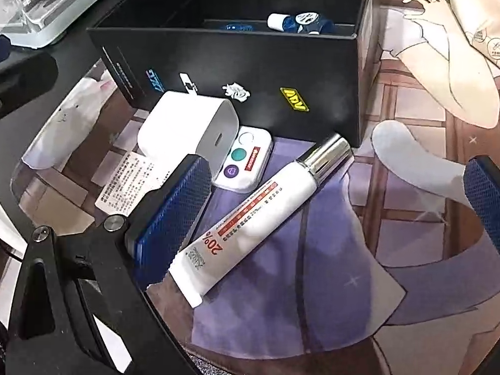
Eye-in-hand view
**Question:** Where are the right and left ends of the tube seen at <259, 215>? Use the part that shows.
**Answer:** <342, 136> and <173, 288>

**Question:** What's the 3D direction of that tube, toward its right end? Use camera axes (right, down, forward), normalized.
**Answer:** (0.74, -0.67, 0.04)

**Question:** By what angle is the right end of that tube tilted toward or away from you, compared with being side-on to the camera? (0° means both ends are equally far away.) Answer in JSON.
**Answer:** {"direction": "none", "degrees": 0}

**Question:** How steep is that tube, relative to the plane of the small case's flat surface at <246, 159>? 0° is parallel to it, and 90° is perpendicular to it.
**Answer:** 3°.

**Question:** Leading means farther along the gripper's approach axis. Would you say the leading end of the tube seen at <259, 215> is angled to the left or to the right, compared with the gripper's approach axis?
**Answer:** Right.

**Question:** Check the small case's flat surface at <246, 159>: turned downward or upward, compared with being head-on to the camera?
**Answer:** Up.

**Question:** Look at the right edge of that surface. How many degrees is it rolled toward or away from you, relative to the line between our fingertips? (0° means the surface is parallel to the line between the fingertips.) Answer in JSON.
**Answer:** {"direction": "toward", "degrees": 3}

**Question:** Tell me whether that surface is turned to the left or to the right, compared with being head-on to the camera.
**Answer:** Left.

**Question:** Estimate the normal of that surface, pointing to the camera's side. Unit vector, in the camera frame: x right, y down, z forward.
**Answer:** (-0.27, -0.44, -0.86)

